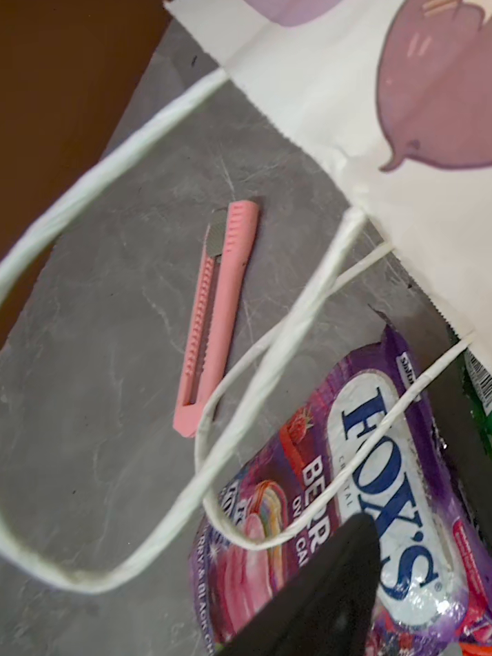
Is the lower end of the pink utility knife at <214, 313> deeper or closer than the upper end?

Closer.

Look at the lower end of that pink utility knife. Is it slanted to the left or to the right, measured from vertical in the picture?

To the left.

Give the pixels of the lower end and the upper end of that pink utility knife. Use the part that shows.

<188, 437> and <238, 197>

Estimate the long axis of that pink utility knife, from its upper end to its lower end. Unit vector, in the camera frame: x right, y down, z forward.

(-0.13, 0.96, -0.24)

